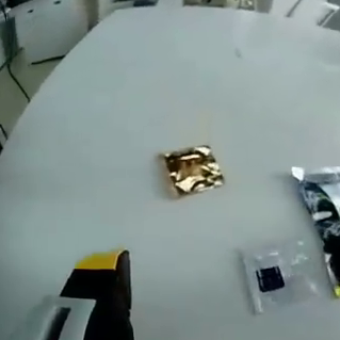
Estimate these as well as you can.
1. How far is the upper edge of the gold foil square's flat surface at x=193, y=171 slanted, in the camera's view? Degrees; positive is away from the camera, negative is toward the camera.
38
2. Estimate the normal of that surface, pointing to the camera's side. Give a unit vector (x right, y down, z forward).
(-0.07, -0.61, -0.79)
